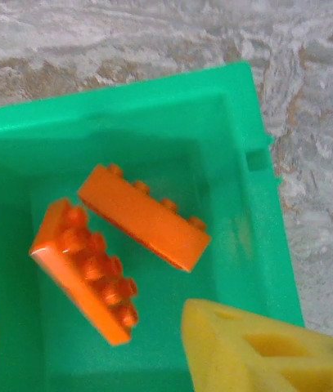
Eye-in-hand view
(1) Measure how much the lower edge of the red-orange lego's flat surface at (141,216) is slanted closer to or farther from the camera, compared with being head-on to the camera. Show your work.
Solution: Normal (right, down, forward): x=0.08, y=-0.11, z=-0.99
Result: 3° closer
